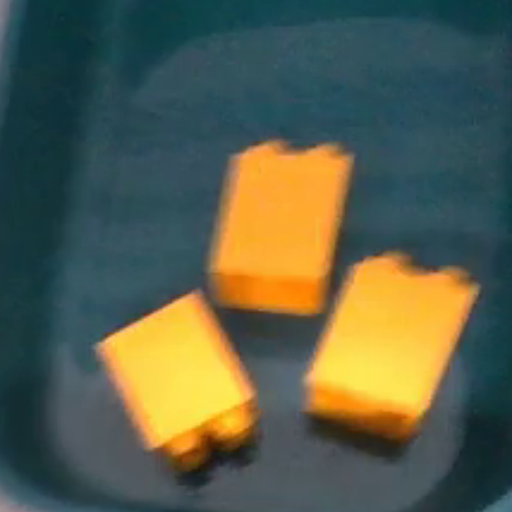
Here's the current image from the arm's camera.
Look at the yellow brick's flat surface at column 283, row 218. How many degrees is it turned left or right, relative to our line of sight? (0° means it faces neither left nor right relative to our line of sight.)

left by 1 degree

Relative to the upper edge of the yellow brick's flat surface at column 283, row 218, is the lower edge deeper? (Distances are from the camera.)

no

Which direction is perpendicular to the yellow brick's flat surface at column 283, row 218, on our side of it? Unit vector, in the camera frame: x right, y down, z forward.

[-0.04, -0.40, -0.92]

